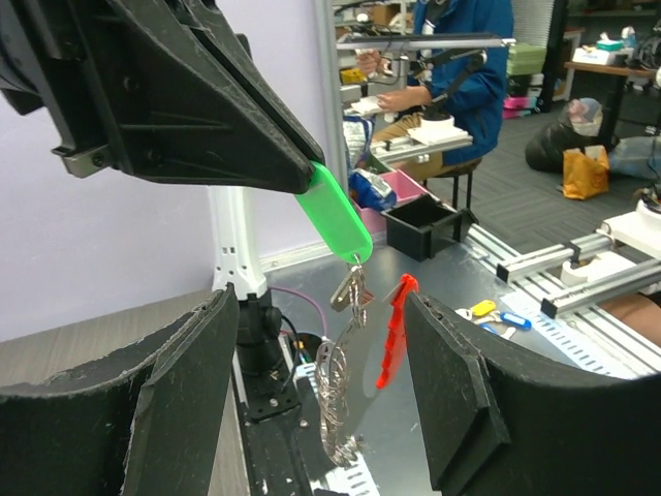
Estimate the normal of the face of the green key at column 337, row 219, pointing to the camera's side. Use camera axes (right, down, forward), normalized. x=-0.48, y=0.50, z=-0.72
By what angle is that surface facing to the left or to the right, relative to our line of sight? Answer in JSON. {"direction": "left", "degrees": 32}
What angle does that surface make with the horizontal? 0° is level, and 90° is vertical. 90 degrees
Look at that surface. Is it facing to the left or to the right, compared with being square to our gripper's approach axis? left
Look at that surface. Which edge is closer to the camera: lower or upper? the upper edge
